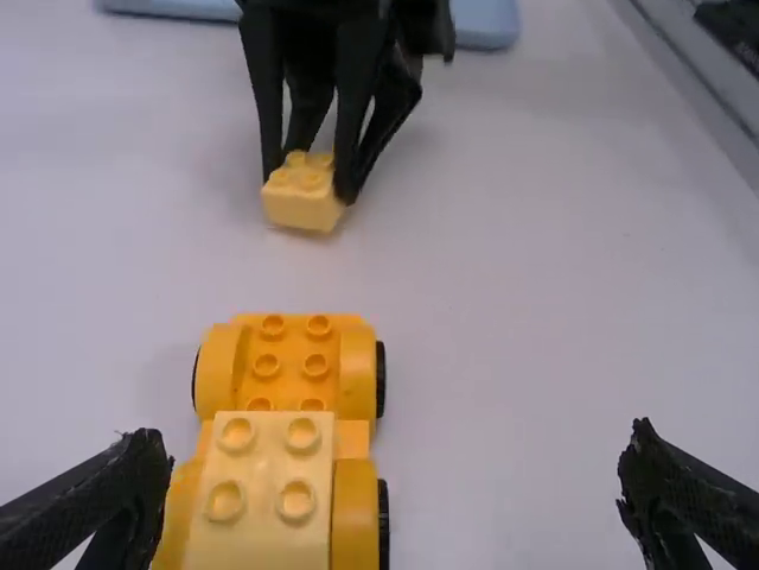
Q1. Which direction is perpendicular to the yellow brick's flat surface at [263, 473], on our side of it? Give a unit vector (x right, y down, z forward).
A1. x=0.00, y=-0.68, z=-0.74

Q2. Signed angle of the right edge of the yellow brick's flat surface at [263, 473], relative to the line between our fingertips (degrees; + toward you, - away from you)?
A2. -2

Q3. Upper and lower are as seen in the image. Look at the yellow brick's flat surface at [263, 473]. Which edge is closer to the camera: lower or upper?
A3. lower

